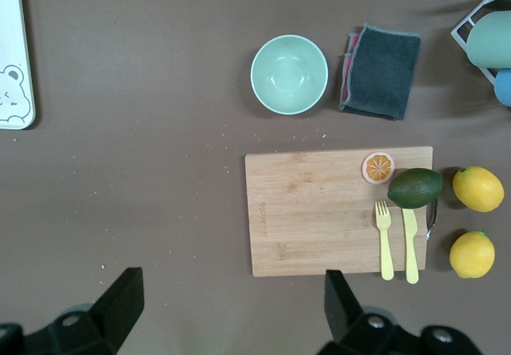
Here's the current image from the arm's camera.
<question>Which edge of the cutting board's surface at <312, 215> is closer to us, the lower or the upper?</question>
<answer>upper</answer>
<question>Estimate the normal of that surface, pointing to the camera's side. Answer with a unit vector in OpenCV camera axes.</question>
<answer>x=-0.04, y=0.25, z=-0.97</answer>
